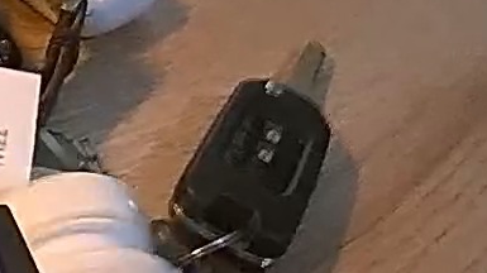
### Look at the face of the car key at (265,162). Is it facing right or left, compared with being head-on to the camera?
Right.

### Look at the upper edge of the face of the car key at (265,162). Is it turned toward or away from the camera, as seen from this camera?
Away.

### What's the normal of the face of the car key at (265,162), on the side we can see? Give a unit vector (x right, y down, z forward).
[0.38, -0.70, -0.60]

